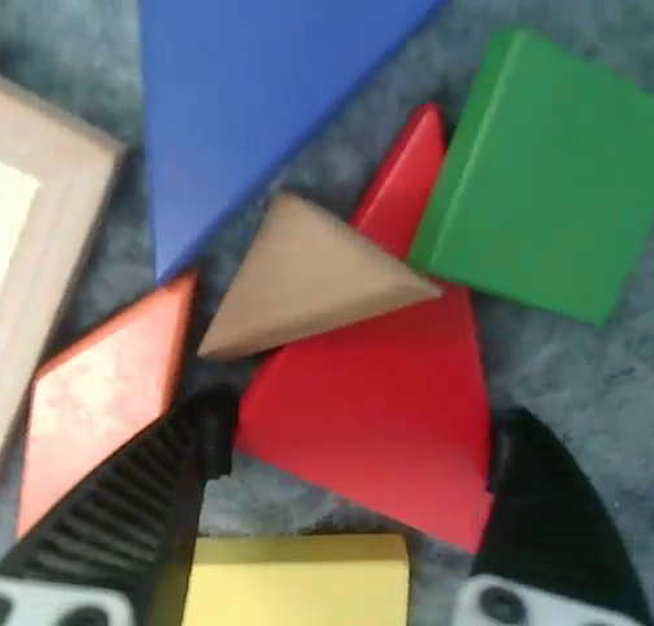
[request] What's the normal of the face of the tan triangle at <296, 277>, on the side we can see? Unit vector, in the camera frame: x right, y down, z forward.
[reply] [-0.68, -0.12, -0.73]
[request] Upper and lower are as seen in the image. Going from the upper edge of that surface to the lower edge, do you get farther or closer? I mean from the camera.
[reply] Closer.
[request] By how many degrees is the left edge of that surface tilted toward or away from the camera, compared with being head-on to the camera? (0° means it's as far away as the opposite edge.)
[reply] Away by 46°.
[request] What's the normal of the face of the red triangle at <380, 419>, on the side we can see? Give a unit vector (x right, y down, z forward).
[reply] [0.09, 0.35, -0.93]
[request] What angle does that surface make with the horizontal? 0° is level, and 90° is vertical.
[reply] 1°.
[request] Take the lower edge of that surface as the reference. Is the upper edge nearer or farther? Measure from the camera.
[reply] Nearer.
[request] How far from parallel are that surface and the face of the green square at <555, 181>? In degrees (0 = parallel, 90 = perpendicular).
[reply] 10°.
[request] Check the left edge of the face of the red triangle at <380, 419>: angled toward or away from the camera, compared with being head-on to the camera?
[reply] Toward.
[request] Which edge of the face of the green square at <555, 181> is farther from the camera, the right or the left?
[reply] Right.
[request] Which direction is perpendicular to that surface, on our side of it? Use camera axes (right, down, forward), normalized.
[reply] [0.27, 0.31, -0.91]
